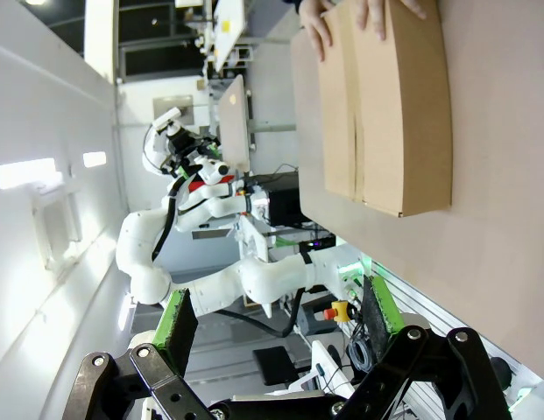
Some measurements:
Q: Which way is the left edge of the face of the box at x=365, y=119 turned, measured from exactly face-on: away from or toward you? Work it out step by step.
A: Normal (right, down, forward): x=-0.96, y=0.12, z=-0.26
Result: Away from me.
